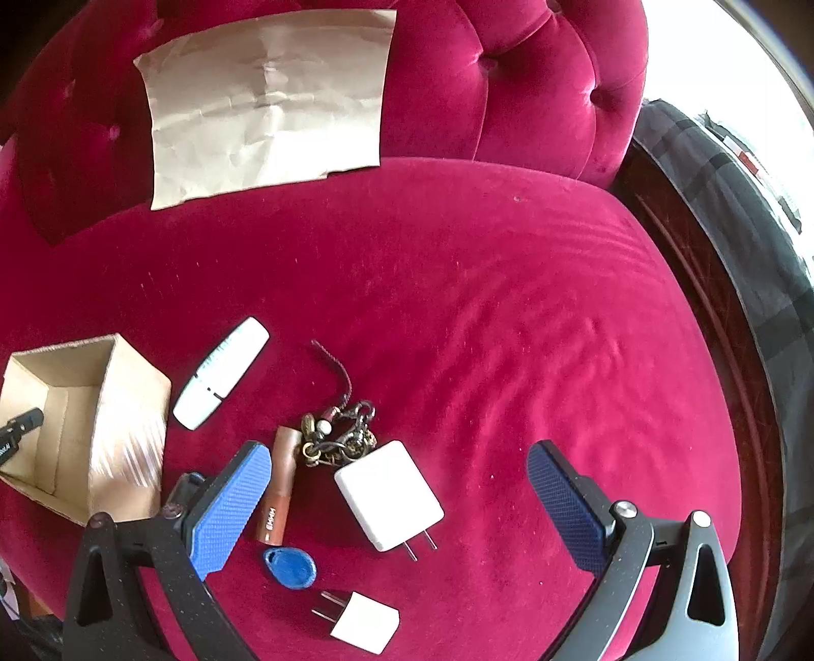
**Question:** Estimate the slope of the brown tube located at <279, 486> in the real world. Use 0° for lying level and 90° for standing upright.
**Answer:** 1 deg

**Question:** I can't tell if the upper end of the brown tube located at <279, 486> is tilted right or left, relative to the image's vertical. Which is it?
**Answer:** right

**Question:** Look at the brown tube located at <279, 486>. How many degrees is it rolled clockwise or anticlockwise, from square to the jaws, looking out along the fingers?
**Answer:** clockwise by 10 deg

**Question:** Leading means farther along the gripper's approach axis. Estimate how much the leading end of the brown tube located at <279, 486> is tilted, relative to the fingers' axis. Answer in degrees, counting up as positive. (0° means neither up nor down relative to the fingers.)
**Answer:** 48

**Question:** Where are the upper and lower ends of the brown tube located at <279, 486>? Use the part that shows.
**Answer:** <291, 428> and <269, 545>

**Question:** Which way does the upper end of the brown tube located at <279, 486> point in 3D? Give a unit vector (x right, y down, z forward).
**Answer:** (0.13, -0.85, 0.51)

